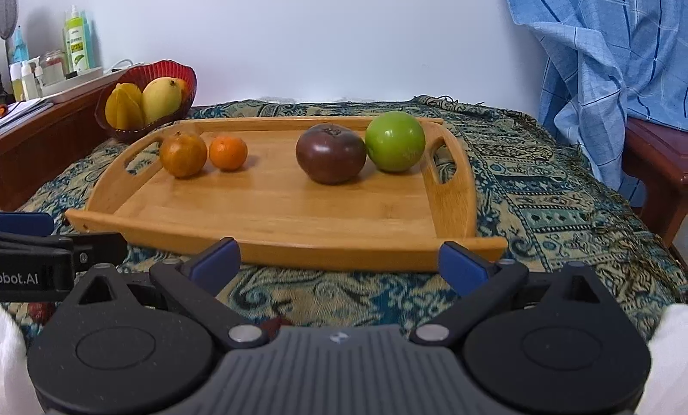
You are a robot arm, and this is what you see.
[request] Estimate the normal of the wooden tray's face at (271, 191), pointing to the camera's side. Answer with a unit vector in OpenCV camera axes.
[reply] [-0.03, -0.82, -0.57]
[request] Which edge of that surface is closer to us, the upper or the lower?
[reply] The lower edge.
